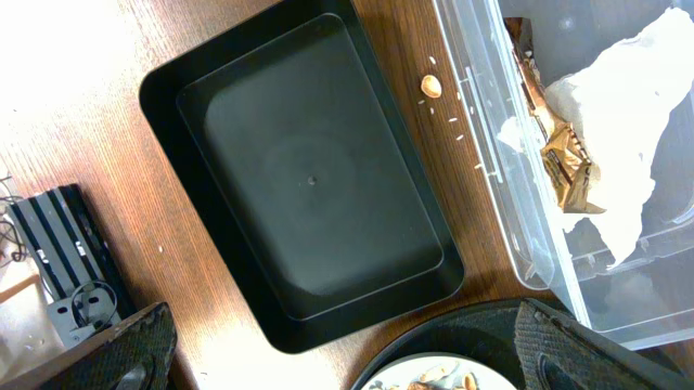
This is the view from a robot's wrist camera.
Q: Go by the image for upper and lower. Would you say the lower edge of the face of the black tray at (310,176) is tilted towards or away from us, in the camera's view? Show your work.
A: Normal (right, down, forward): [-0.05, 0.20, -0.98]
Result: away
